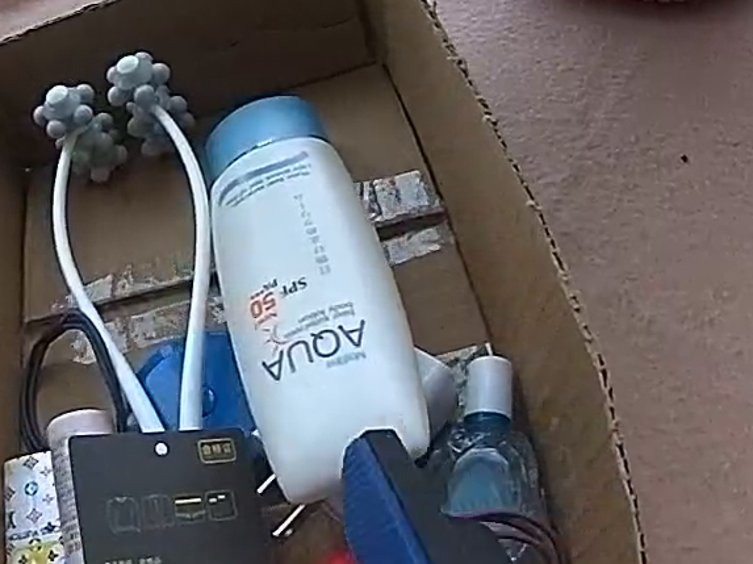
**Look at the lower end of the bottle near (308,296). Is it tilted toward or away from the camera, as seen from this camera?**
toward

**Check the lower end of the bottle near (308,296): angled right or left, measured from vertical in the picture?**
right

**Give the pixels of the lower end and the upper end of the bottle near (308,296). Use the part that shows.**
(359,491) and (252,102)

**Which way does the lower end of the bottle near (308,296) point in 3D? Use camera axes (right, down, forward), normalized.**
x=0.26, y=0.72, z=-0.64

